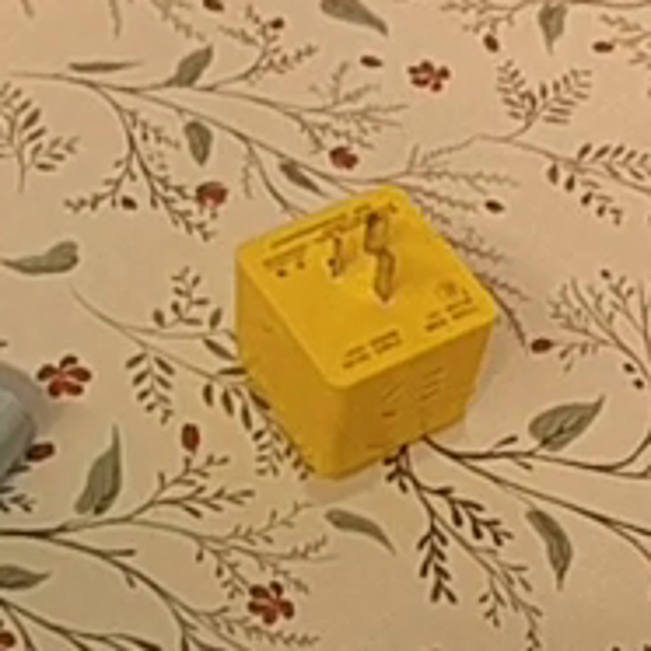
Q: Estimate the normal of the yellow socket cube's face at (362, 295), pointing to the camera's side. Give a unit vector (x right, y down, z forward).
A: x=0.07, y=-0.57, z=-0.82
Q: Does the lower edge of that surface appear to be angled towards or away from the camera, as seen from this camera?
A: towards
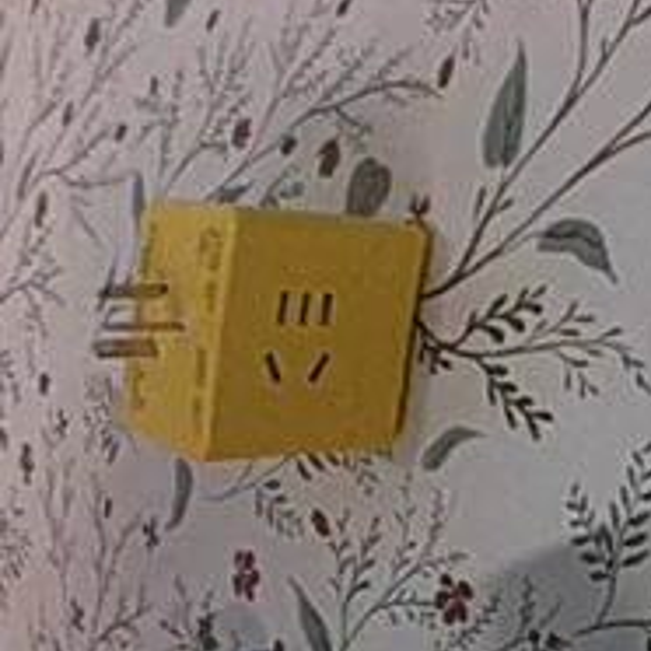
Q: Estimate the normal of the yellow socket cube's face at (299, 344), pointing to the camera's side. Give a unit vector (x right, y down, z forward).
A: x=0.52, y=0.14, z=-0.84
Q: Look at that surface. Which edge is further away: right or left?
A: right
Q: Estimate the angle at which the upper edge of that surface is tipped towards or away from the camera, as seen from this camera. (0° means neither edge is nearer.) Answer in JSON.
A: {"direction": "towards", "degrees": 10}
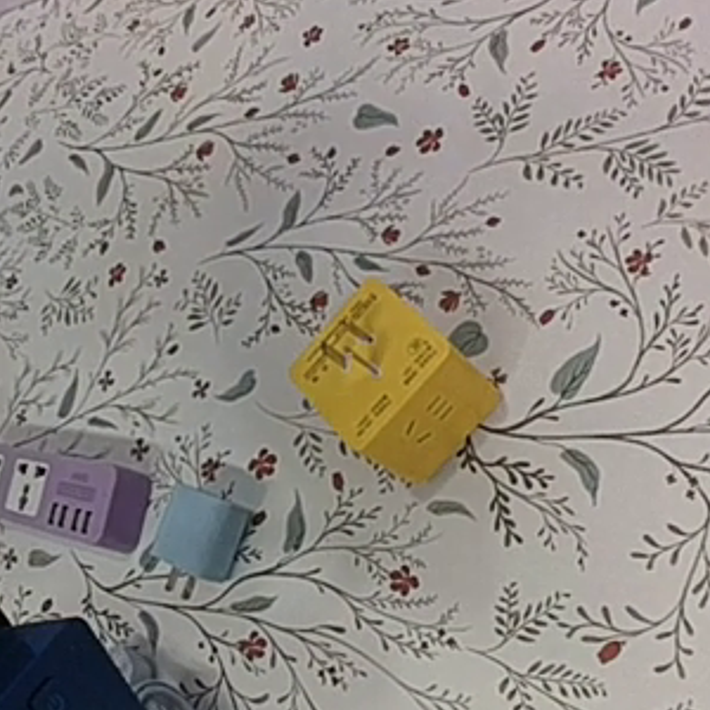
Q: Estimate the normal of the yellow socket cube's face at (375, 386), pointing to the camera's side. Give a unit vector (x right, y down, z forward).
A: x=-0.51, y=-0.36, z=-0.78
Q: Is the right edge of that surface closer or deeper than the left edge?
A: closer
